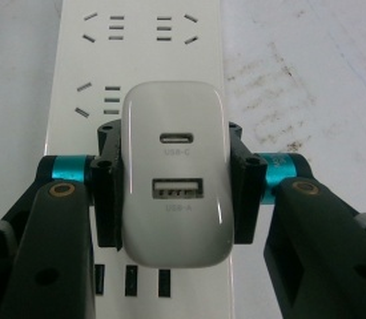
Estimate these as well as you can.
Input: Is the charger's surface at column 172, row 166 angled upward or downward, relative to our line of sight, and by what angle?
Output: up by 10°
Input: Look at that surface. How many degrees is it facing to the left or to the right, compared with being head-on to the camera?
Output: right by 4°
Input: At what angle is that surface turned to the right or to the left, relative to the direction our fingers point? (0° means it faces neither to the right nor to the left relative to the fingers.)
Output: left by 2°
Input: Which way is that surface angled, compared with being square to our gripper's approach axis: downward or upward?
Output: up
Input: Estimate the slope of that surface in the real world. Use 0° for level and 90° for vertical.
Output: 3°
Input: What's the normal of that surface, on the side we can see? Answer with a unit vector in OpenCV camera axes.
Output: (0.11, -0.20, -0.97)
